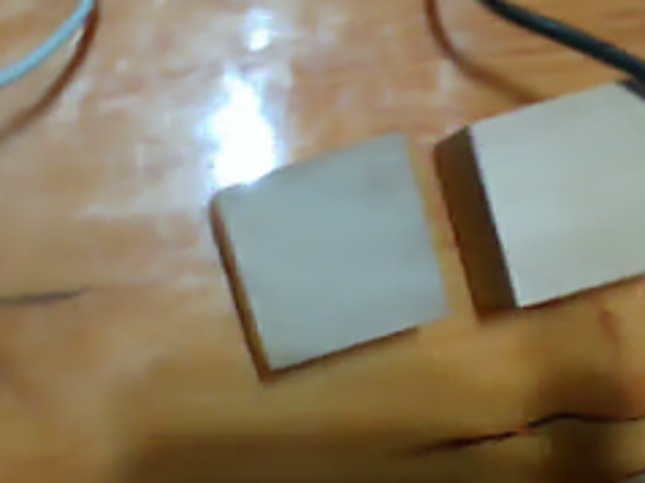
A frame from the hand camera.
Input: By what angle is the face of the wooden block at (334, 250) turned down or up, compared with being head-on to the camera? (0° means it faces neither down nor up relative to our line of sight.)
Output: Up by 2°.
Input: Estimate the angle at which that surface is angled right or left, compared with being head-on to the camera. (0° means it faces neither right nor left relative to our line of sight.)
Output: Right by 8°.
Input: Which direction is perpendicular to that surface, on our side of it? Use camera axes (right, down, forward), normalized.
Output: [0.13, -0.04, -0.99]
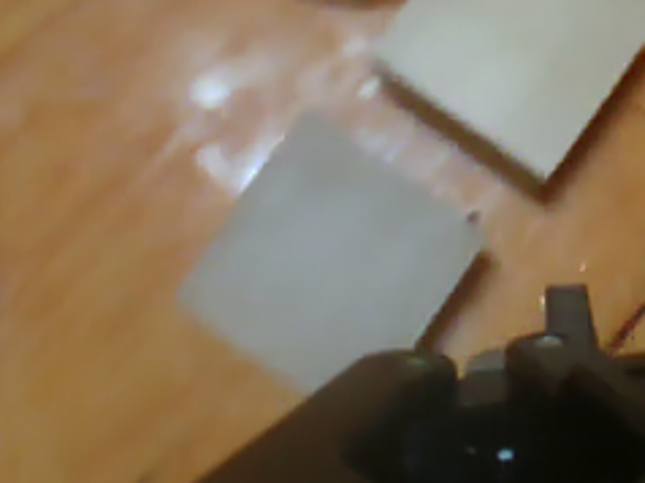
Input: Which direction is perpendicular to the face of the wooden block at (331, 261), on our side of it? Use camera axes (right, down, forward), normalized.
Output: [-0.08, -0.03, -1.00]
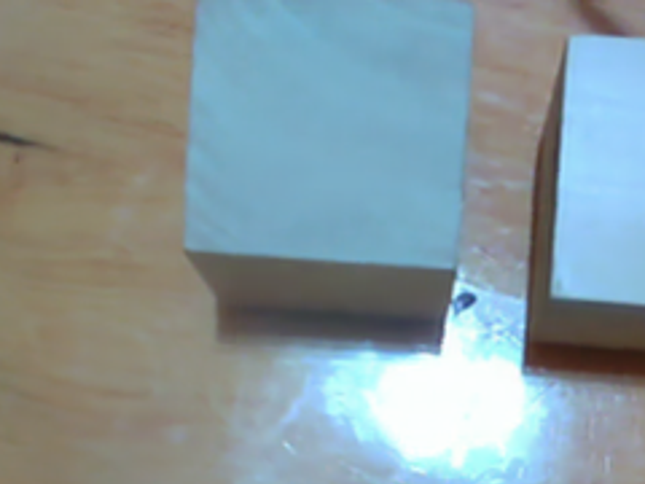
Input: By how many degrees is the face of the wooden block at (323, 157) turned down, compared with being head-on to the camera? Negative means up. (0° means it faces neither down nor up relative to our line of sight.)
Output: -18
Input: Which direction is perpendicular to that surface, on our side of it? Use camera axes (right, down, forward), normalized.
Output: [-0.06, -0.24, -0.97]
